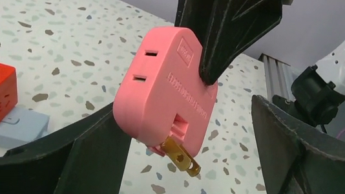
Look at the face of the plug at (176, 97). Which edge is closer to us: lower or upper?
Upper
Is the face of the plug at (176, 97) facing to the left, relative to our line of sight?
No
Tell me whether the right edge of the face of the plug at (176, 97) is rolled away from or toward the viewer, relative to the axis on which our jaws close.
Away
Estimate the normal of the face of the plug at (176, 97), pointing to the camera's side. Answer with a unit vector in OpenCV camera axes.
x=0.82, y=0.14, z=-0.55
